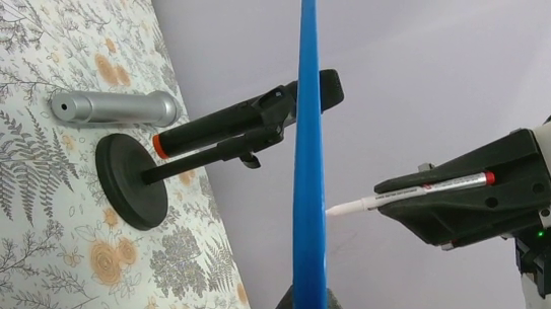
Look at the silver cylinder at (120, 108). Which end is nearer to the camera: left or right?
the left end
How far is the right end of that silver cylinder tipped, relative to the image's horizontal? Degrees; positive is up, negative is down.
-1
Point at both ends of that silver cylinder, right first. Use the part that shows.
(181, 109) and (51, 107)
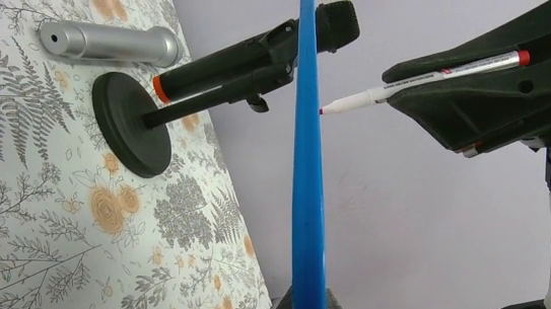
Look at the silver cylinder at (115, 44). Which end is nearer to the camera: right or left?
the left end
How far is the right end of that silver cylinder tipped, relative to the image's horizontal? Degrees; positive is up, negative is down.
-4
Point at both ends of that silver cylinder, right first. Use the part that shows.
(181, 49) and (40, 38)
